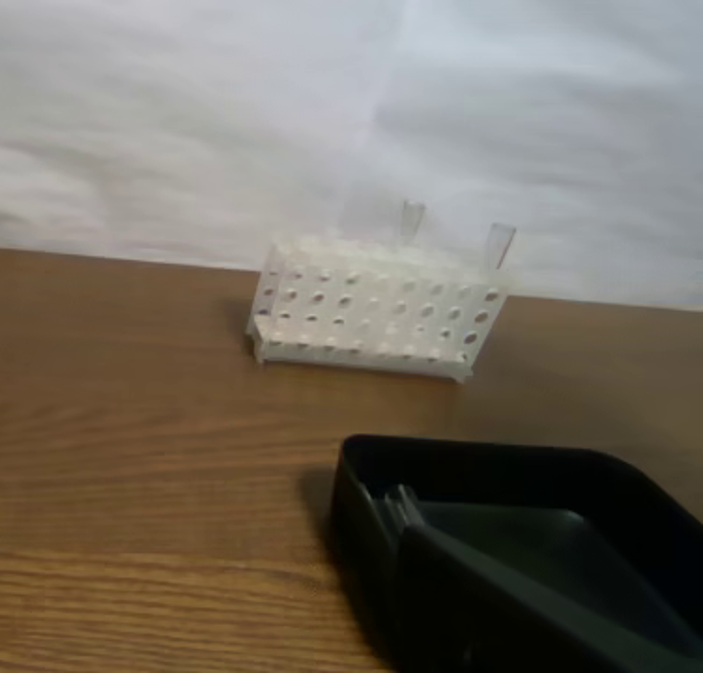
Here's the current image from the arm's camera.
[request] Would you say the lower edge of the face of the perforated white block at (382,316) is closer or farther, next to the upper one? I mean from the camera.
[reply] farther
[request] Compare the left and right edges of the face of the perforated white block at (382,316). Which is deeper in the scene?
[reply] the right edge
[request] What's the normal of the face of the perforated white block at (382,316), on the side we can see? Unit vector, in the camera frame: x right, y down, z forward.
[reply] (0.34, 0.49, -0.80)
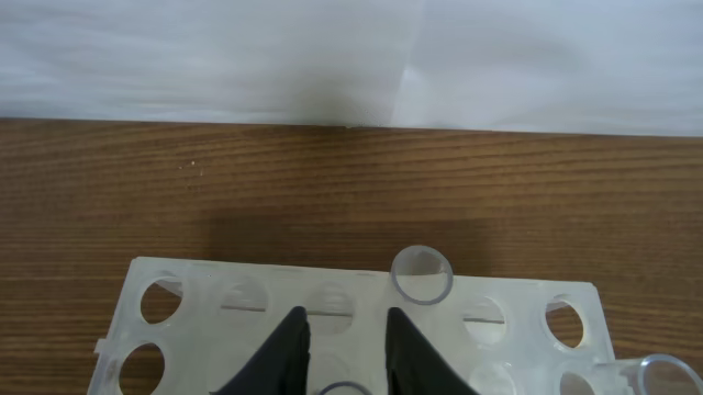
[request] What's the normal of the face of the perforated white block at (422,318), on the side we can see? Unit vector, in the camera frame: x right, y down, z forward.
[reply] (0.04, -0.43, -0.90)
